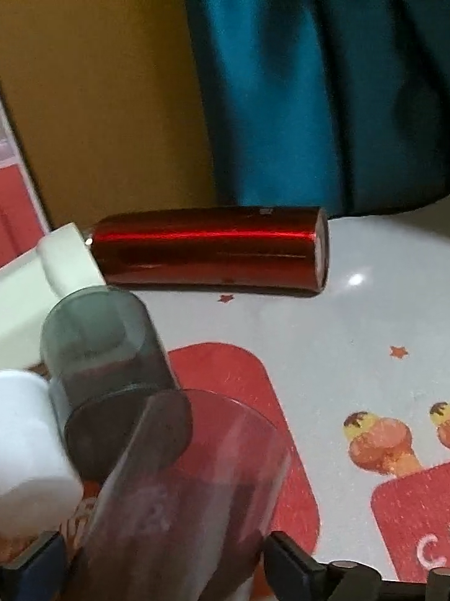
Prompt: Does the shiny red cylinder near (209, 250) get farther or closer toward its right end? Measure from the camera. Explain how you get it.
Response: Ends: right (328, 253); left (90, 257)
Axis, left to right (right, down, forward): [0.94, 0.03, -0.35]
Result: Closer

